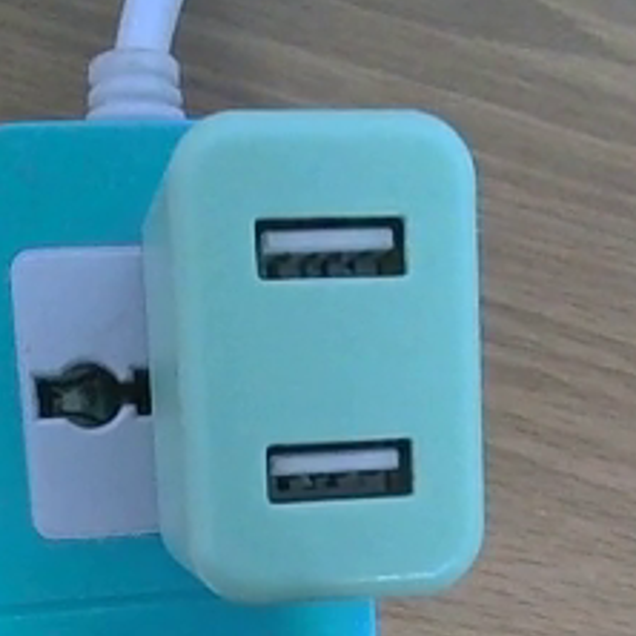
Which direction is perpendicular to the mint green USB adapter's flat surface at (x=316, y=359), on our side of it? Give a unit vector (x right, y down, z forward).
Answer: x=0.18, y=-0.11, z=-0.98
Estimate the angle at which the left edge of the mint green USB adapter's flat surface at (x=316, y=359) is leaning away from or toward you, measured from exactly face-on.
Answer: toward by 10°
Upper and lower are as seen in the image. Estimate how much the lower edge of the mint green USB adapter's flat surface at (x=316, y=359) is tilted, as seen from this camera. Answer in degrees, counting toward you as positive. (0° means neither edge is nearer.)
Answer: 4
